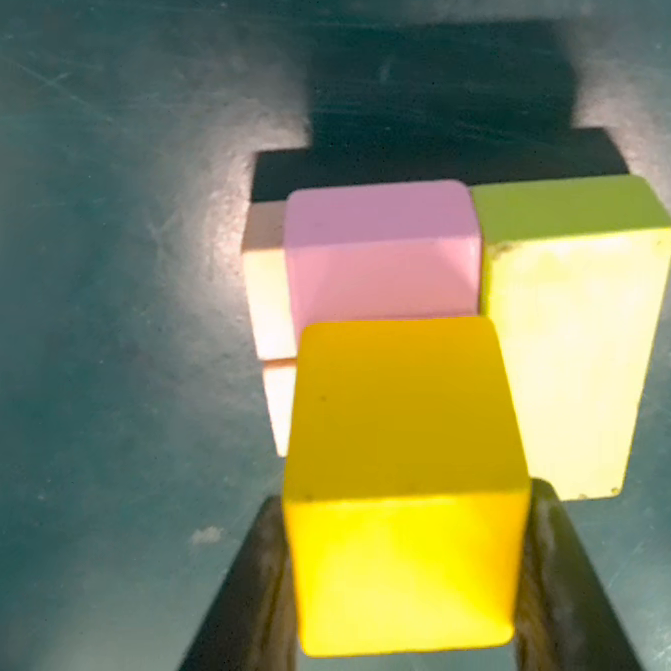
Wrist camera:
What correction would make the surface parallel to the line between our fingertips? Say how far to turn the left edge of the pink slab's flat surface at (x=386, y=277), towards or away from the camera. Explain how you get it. Normal (right, down, forward): (-0.02, 0.61, -0.79)
Line between the fingertips: (1.00, 0.00, -0.08)
Result: Turn it 2° away from the camera.
